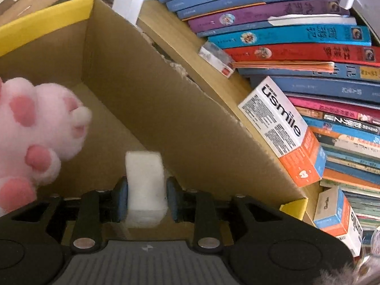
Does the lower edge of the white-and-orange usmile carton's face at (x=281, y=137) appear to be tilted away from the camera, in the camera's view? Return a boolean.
true
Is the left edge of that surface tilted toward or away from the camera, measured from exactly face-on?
away
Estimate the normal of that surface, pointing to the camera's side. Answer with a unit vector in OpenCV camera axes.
(-0.52, 0.43, -0.74)
